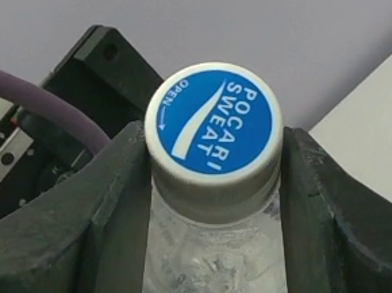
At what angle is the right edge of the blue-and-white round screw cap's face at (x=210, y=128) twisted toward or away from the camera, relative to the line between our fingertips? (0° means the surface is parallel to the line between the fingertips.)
Away from the camera by 1 deg
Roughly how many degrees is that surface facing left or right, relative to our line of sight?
Left by 1 deg
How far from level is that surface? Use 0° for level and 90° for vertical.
44 deg
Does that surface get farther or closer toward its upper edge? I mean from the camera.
Farther
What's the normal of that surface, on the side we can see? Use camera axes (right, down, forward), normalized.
[-0.03, -0.32, -0.95]
